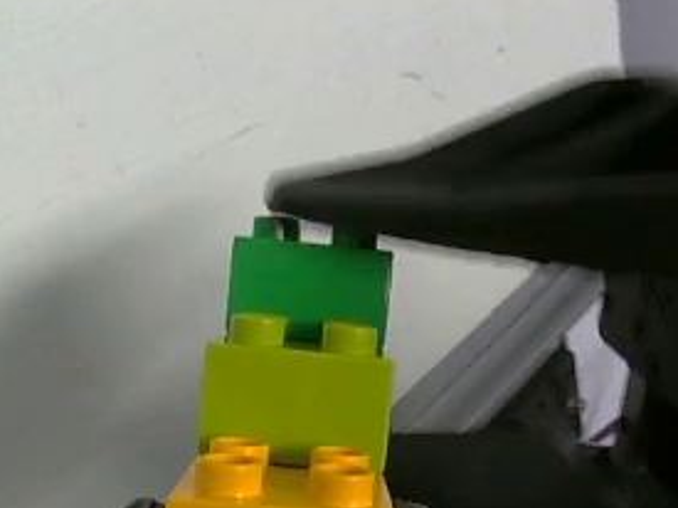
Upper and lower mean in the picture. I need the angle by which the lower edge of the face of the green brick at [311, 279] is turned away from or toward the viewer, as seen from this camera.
toward by 20°
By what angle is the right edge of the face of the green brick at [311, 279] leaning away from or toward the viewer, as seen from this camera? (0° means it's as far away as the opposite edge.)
away by 1°
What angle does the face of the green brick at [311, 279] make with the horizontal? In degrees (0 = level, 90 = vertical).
54°
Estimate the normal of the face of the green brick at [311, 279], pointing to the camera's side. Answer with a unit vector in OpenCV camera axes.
(0.05, -0.36, -0.93)
